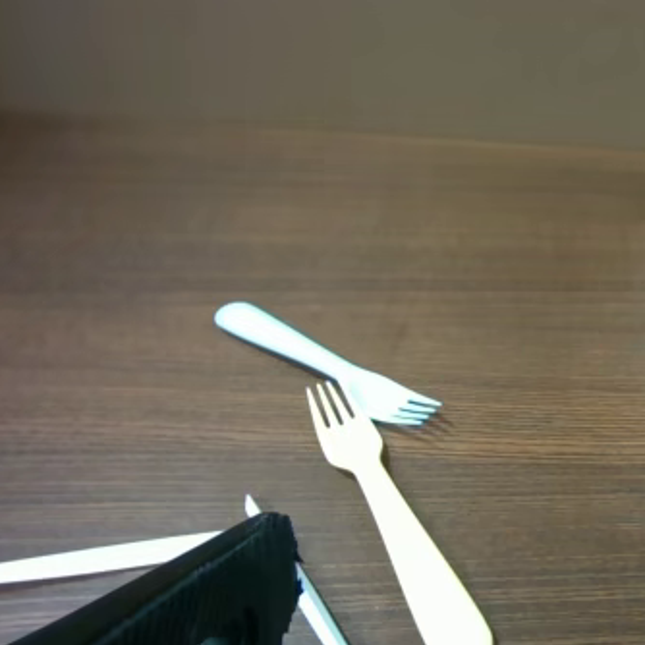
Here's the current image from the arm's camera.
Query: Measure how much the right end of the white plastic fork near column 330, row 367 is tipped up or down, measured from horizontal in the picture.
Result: down by 30 degrees
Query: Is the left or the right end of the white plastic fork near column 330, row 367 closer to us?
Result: the right end
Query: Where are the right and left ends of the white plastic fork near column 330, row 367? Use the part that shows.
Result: column 429, row 423 and column 222, row 306
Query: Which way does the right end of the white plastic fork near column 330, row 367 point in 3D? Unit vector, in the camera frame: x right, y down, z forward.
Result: x=0.65, y=0.37, z=-0.67
